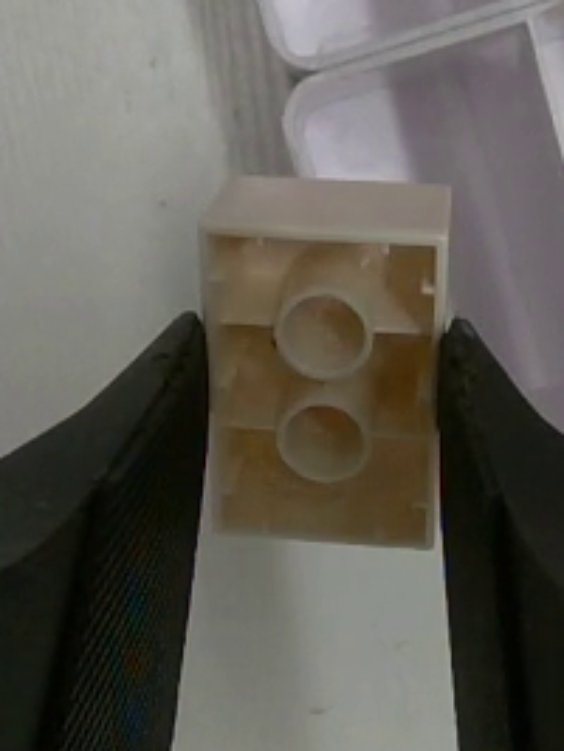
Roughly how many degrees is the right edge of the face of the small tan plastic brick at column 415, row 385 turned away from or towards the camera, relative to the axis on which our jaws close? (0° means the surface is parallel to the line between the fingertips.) 1 degree towards
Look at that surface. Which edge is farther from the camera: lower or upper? Lower
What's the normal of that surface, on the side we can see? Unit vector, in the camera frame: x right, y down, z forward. [-0.10, 0.38, -0.92]
